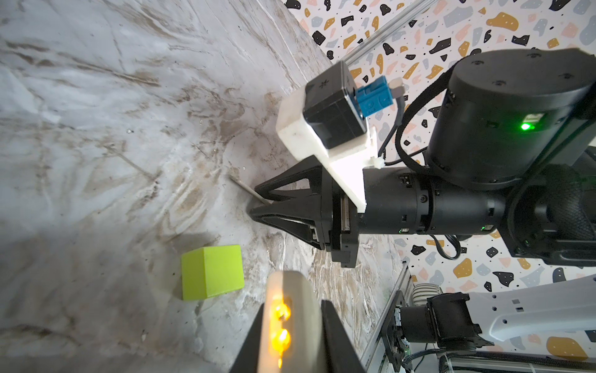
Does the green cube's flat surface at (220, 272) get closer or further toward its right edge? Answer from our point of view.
further
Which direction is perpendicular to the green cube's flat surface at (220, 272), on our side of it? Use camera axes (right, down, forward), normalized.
(0.79, -0.34, -0.51)
